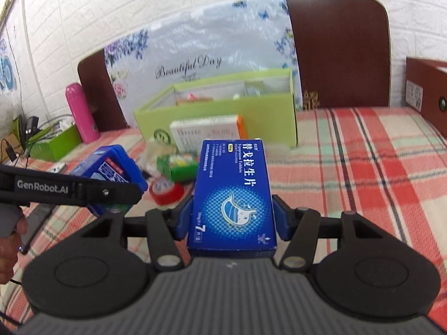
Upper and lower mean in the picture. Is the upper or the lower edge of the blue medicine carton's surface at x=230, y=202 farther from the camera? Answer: The upper edge
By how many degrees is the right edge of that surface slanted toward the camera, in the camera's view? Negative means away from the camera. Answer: 3
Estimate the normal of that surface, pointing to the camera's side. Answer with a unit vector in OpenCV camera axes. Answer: x=-0.07, y=-0.70, z=-0.71
